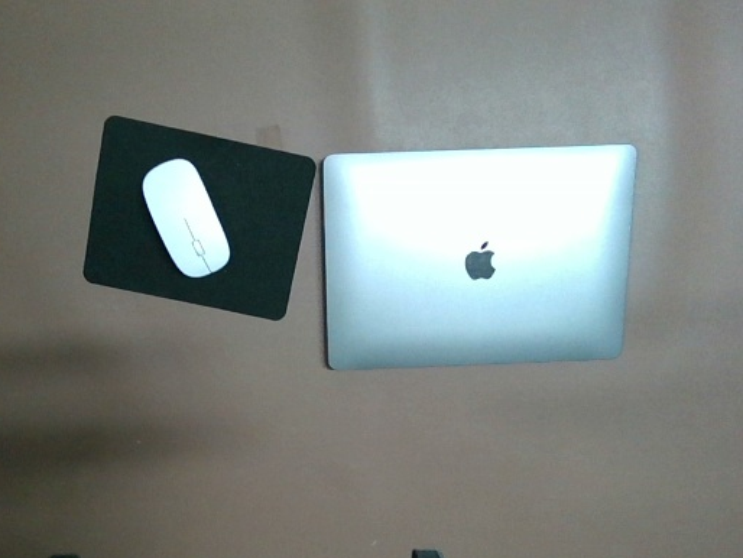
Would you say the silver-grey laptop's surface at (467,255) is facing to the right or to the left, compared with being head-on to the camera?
To the right.
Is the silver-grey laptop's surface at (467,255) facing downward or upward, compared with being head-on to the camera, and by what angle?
2 degrees downward.
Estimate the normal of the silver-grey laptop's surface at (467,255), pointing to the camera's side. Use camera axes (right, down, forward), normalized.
(0.16, 0.06, -0.99)
